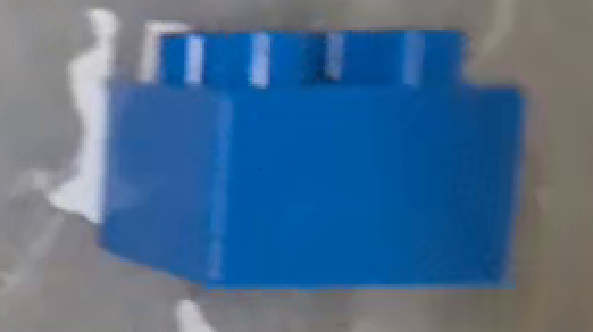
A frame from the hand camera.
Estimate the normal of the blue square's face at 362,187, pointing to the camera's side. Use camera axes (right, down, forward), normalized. (0.44, 0.09, -0.90)
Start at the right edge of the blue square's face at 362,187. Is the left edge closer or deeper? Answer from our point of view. closer
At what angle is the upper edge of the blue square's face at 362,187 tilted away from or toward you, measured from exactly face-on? toward by 6°
